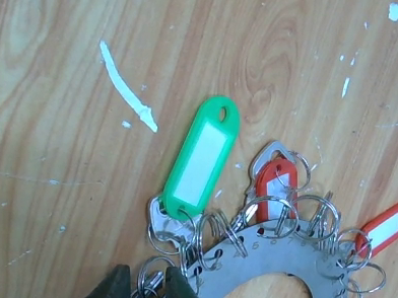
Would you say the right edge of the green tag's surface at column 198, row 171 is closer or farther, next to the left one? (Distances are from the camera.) Farther
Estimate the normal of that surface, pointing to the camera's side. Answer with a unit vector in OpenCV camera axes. x=0.55, y=0.19, z=-0.81
